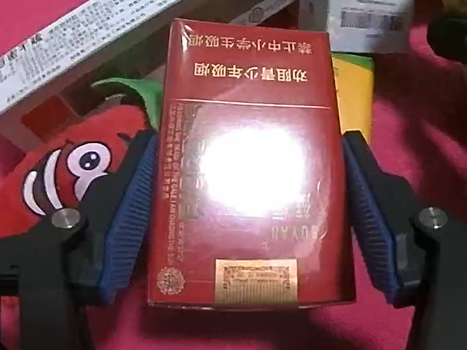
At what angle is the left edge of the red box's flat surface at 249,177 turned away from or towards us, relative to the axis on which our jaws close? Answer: 7 degrees towards
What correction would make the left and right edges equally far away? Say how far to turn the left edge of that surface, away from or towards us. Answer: turn it 8 degrees away from us
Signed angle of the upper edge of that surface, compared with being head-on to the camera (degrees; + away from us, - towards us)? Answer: 14
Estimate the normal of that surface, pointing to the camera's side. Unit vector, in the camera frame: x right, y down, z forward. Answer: [0.11, -0.24, -0.96]
